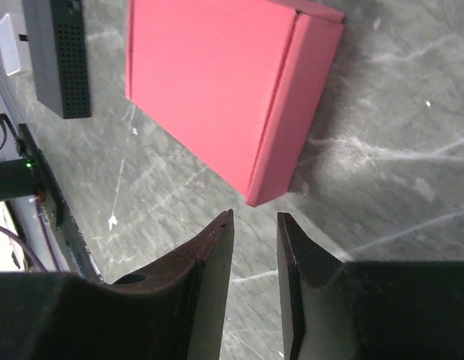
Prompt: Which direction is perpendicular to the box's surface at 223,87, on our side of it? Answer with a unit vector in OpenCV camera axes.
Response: x=-0.76, y=0.22, z=-0.61

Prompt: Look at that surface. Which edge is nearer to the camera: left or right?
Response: Right

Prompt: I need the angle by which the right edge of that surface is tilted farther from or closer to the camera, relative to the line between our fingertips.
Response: 43° closer

